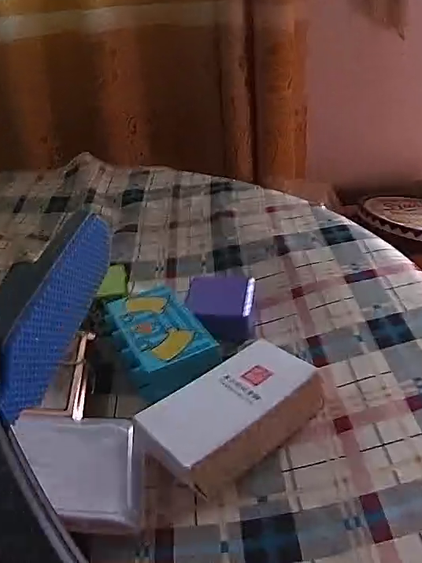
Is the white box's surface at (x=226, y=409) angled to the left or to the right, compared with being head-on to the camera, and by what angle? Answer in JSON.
{"direction": "left", "degrees": 15}
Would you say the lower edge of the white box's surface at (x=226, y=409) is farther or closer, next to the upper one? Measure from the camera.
closer
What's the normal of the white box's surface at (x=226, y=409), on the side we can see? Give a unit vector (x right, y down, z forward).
[-0.20, -0.80, -0.57]
